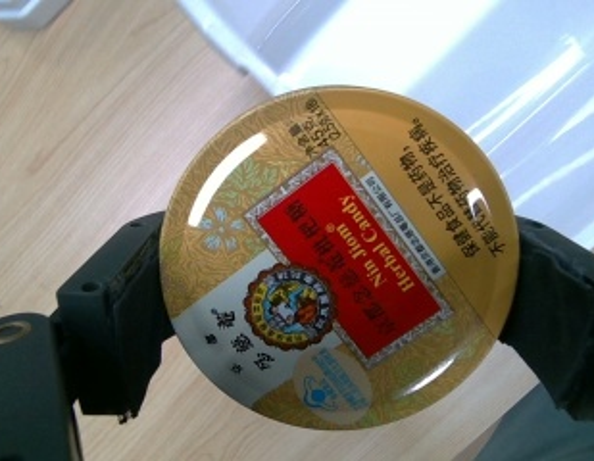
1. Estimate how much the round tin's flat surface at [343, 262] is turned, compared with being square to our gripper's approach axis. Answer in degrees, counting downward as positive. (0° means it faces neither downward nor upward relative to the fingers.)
-5
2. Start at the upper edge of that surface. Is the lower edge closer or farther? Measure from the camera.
farther
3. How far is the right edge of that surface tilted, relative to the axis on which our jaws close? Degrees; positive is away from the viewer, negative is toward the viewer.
-1
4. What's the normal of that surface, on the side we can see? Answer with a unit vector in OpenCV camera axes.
x=0.00, y=0.21, z=-0.98
